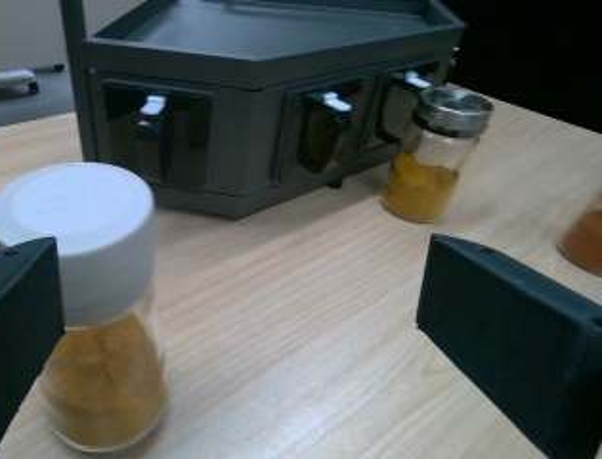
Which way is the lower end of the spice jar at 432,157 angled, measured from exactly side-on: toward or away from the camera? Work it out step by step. Ends: lower 406,219; upper 461,89
Axis, upper to lower (right, down, forward): [-0.19, 0.80, 0.57]
Result: away
